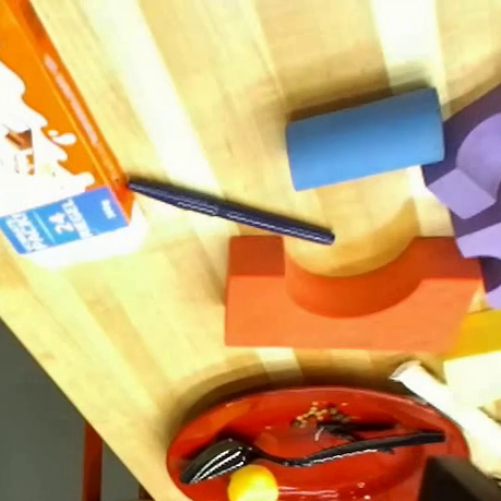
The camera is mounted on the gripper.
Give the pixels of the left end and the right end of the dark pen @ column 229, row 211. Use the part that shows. column 127, row 183 and column 334, row 239
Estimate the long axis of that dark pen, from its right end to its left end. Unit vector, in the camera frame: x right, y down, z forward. x=-0.92, y=-0.27, z=-0.28
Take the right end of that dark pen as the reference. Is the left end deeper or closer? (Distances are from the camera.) closer
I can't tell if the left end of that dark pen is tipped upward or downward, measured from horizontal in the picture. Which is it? up
